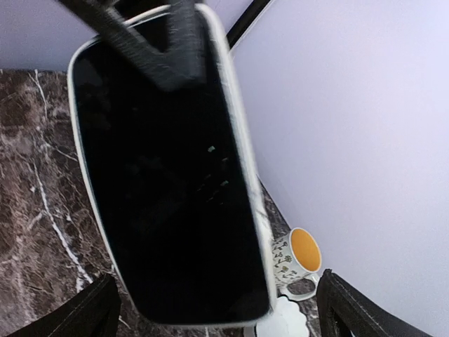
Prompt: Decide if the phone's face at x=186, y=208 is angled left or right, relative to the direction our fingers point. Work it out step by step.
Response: Normal (right, down, forward): (-0.13, 0.16, -0.98)
Fingers: (-0.02, -0.43, 0.90)
Result: left

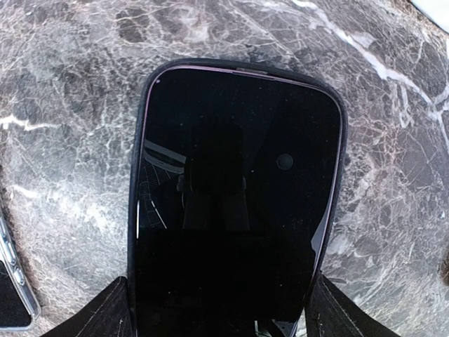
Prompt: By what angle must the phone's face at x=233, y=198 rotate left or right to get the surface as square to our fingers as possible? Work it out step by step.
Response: Normal (right, down, forward): (0.04, 0.08, -1.00)
Fingers: (-0.02, -0.43, 0.90)
Result: turn it left by 1°

